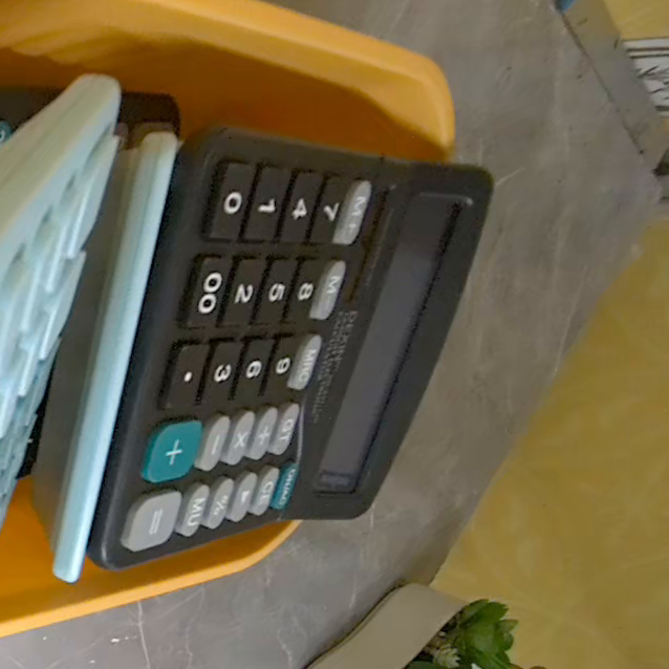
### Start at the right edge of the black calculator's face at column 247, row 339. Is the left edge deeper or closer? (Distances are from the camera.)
closer

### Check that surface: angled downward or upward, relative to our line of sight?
down

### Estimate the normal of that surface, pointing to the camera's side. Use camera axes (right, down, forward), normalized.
[0.89, 0.22, -0.40]

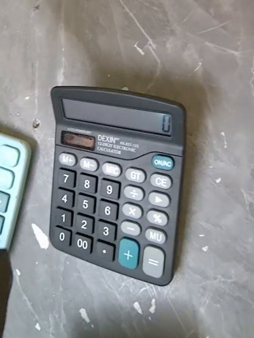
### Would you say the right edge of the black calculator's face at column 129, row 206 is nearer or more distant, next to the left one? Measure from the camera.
nearer

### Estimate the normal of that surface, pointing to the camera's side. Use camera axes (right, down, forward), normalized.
[-0.37, 0.25, -0.90]

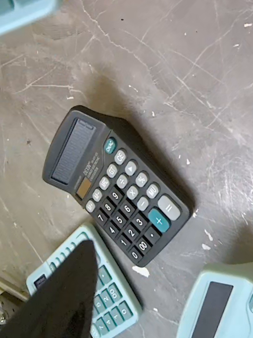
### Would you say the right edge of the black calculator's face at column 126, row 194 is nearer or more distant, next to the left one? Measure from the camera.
nearer

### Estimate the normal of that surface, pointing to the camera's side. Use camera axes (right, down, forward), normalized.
[-0.61, 0.48, -0.63]

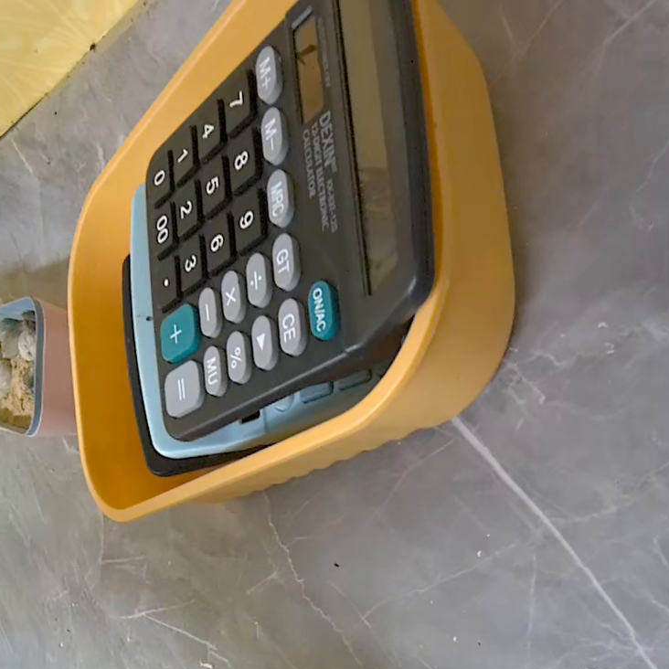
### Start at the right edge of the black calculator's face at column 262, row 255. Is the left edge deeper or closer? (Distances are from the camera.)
deeper

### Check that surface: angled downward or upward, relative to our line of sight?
up

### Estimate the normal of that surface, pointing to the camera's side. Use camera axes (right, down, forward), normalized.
[-0.66, -0.26, -0.71]

